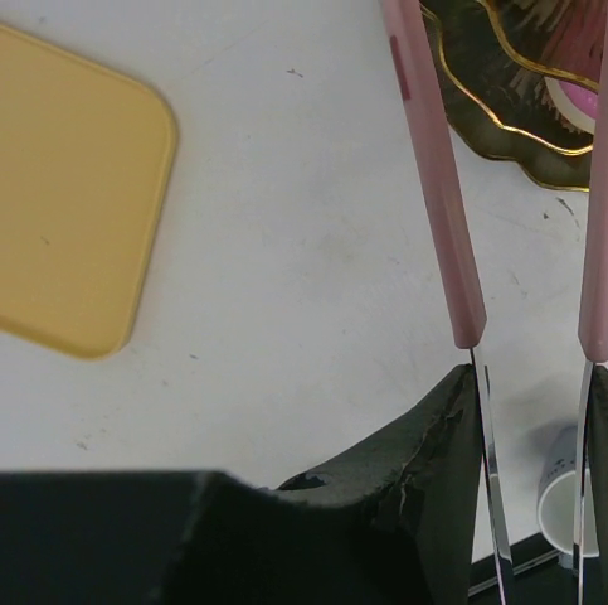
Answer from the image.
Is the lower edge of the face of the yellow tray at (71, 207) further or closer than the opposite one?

further

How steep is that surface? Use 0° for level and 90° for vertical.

1 deg

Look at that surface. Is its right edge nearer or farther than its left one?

nearer

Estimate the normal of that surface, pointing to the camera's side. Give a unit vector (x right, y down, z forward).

(-0.41, 0.24, -0.88)

